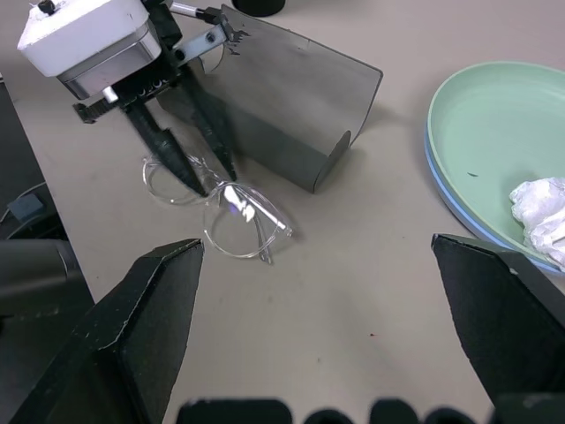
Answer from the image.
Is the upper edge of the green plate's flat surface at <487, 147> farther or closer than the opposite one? farther
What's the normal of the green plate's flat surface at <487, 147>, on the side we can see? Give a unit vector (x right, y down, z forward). (0.06, -0.49, -0.87)
